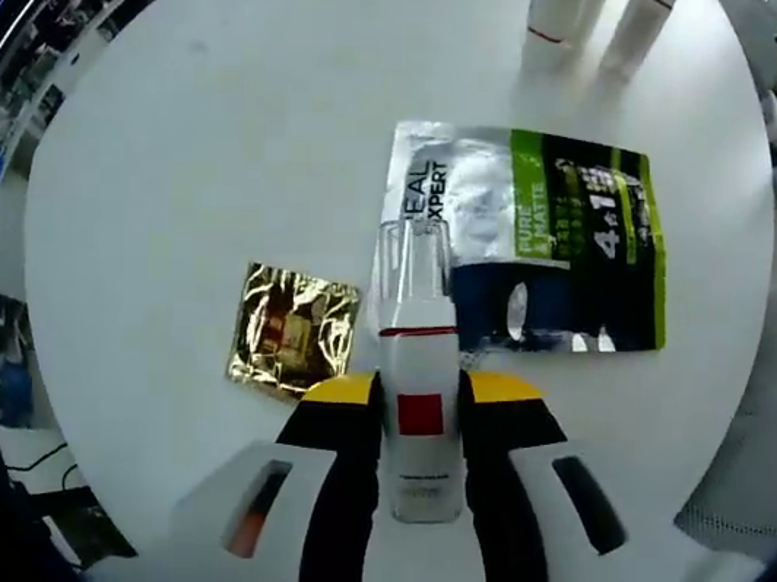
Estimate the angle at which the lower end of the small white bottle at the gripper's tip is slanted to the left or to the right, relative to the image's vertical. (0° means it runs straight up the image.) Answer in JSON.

{"direction": "right", "degrees": 2}

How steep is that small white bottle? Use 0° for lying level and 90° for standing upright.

3 degrees.

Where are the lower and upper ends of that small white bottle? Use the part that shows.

x=425, y=522 and x=414, y=220

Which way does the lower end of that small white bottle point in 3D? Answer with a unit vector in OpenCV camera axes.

[0.01, 0.98, -0.20]

